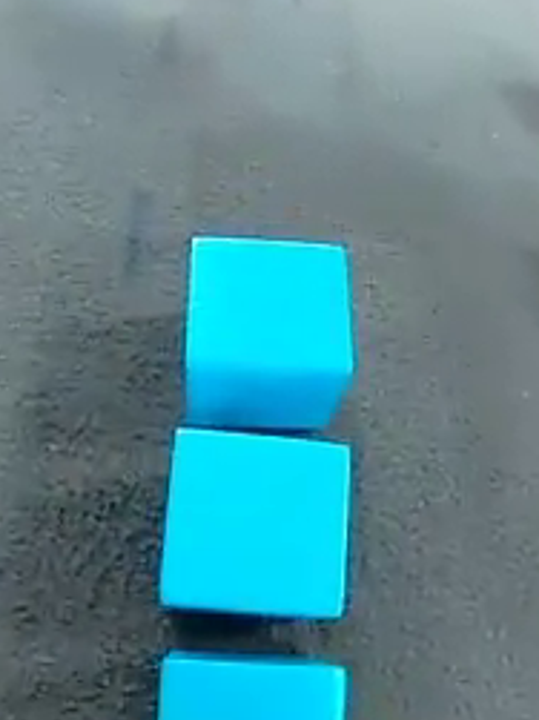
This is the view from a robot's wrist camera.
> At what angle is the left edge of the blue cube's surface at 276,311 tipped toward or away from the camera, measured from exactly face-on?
Toward the camera by 9°
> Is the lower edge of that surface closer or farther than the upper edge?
Closer
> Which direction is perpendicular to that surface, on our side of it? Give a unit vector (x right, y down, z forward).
x=0.12, y=-0.46, z=-0.88
